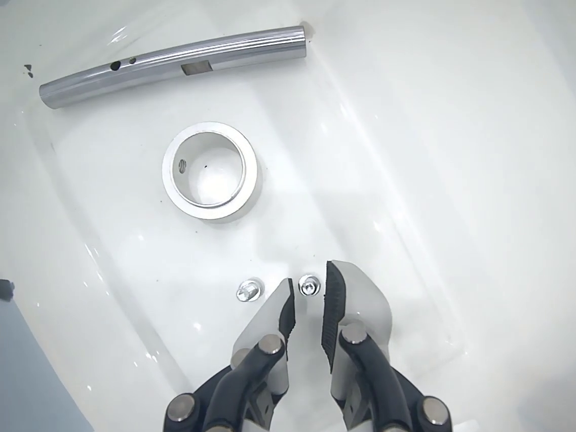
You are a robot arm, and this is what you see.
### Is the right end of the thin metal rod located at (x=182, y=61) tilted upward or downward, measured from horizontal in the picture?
Upward

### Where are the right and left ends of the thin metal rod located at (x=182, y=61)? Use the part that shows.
(x=305, y=39) and (x=41, y=99)

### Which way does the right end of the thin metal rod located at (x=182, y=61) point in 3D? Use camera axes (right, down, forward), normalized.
x=0.98, y=-0.19, z=-0.06

